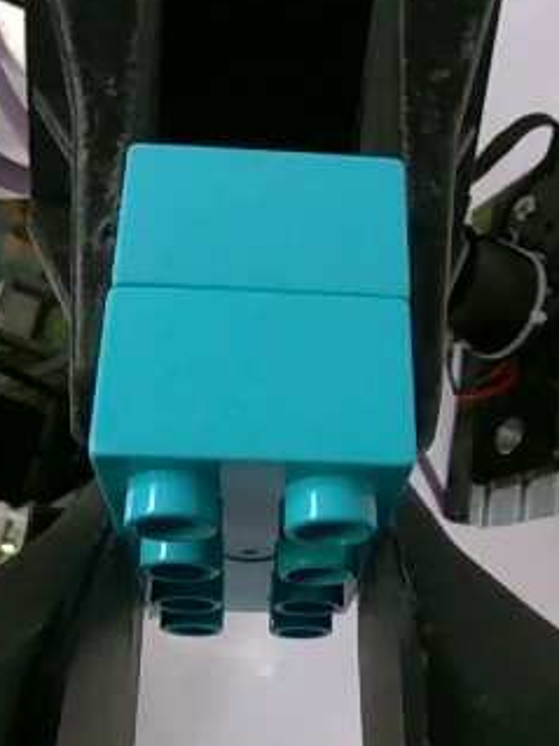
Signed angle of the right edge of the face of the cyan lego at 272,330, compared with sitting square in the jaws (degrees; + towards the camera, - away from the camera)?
-4
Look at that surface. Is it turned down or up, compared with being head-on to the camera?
up
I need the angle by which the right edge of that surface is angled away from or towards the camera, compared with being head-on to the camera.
away from the camera by 2°
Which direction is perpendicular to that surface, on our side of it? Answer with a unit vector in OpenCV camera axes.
x=0.04, y=-0.46, z=-0.89
